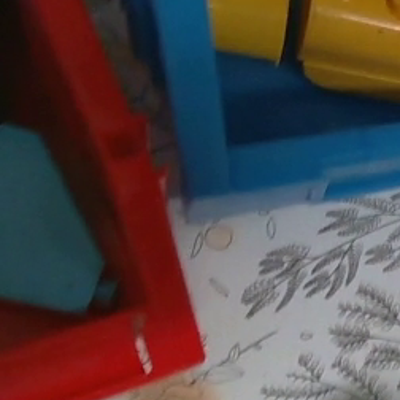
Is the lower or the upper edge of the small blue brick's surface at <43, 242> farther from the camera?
the upper edge
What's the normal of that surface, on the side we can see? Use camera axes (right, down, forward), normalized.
[-0.04, -0.27, -0.96]
